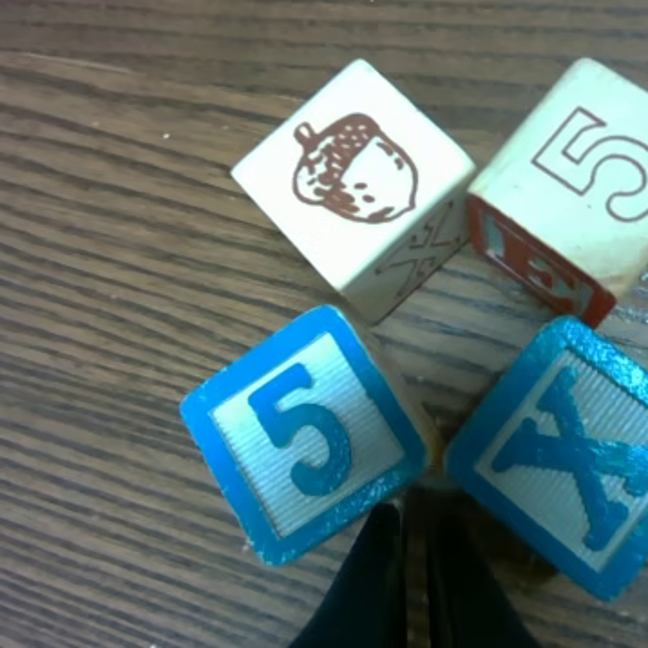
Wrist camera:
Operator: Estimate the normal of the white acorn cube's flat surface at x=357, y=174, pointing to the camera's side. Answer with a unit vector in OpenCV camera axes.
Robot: x=-0.28, y=-0.19, z=-0.94
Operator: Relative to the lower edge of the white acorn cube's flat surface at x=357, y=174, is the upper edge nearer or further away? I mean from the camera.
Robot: further away
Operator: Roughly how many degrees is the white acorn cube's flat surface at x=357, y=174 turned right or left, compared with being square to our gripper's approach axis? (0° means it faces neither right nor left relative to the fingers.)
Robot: 7 degrees left
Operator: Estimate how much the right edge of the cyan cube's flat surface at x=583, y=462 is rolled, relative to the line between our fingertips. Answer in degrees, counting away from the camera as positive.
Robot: -6
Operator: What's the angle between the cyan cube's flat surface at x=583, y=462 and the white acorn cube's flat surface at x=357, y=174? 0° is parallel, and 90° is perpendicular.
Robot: 0 degrees
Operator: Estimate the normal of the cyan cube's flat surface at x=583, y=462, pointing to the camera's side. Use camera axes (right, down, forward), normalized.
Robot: x=-0.29, y=-0.20, z=-0.94
